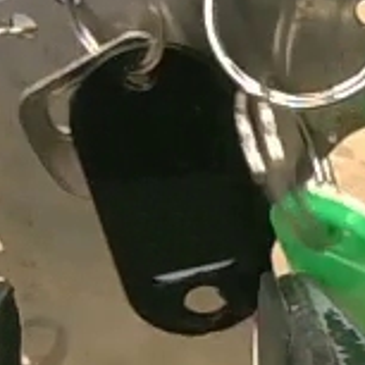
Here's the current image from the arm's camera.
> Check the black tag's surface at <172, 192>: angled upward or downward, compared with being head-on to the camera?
Down
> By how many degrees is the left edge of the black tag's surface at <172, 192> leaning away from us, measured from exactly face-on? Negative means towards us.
-3
